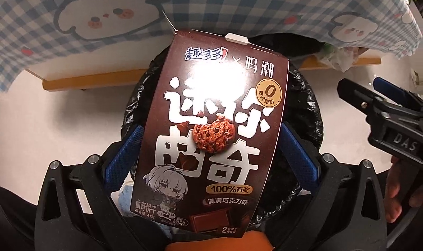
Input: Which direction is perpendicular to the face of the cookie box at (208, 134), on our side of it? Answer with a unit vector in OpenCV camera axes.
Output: [0.04, -0.02, -1.00]
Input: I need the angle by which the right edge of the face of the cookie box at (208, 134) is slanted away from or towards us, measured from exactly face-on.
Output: 1° away from us
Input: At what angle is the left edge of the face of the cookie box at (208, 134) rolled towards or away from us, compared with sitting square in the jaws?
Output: 1° towards us
